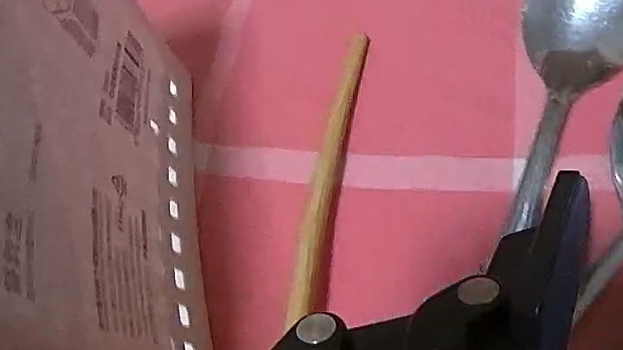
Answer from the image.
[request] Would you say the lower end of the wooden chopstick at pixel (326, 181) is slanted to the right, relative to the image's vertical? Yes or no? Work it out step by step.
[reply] Ends: lower (304, 329); upper (363, 34)
Result: no
